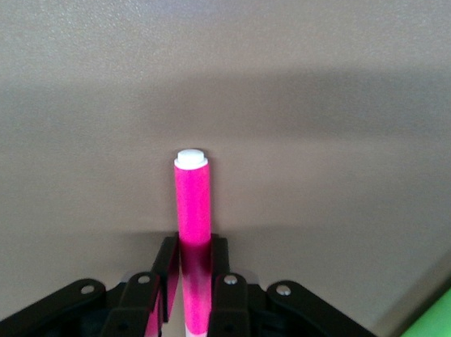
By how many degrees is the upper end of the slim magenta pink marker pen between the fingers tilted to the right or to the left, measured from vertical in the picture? Left by 3 deg.
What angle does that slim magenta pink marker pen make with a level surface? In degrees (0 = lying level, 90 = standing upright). 0 deg.
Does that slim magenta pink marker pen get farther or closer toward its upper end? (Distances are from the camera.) Closer.
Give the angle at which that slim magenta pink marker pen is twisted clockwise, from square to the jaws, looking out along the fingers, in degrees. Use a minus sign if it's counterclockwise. -1
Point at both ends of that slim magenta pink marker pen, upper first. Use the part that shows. [190, 149] and [199, 336]
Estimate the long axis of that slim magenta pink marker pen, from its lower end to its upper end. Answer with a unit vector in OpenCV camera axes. [-0.01, -0.94, -0.34]
